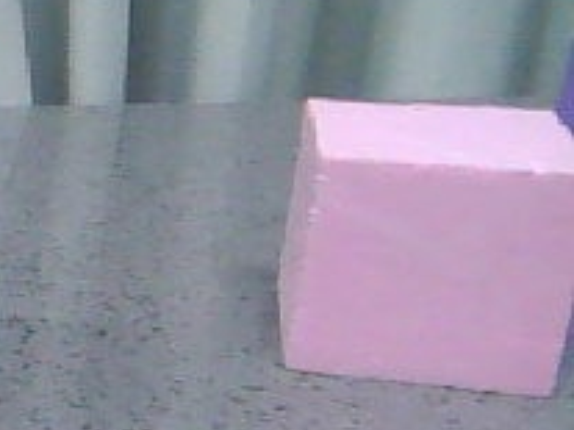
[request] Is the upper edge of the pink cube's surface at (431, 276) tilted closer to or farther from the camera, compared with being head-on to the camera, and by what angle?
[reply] closer to the camera by 21 degrees
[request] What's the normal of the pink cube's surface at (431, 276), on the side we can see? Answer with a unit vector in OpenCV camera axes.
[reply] x=0.03, y=0.32, z=-0.95
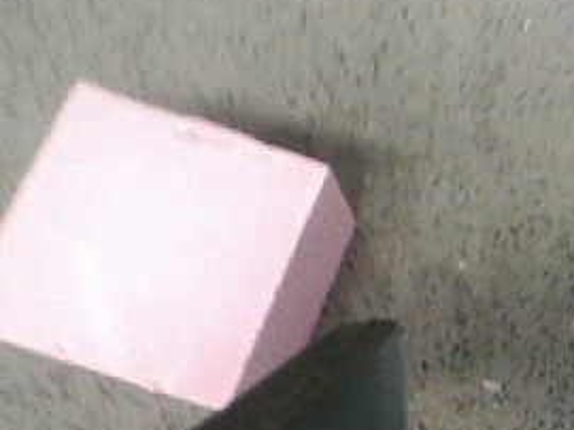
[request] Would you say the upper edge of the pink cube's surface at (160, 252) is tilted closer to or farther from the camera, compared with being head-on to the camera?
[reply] farther from the camera
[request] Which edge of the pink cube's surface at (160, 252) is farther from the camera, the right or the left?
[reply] the left edge
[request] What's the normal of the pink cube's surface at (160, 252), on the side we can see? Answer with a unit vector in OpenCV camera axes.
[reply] x=-0.17, y=-0.21, z=-0.96
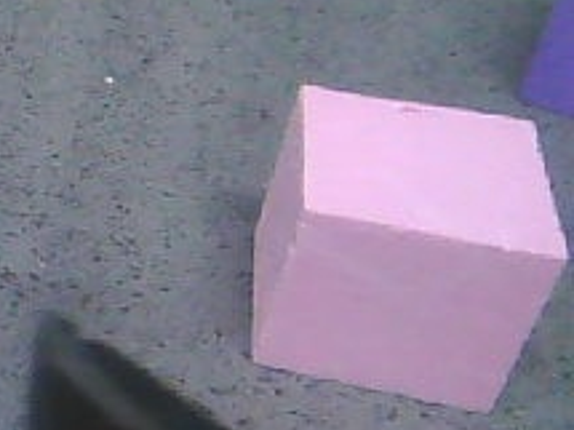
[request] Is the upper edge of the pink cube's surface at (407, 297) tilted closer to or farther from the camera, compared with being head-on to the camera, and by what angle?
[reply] closer to the camera by 42 degrees
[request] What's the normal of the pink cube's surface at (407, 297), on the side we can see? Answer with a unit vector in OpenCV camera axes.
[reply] x=-0.02, y=0.63, z=-0.78
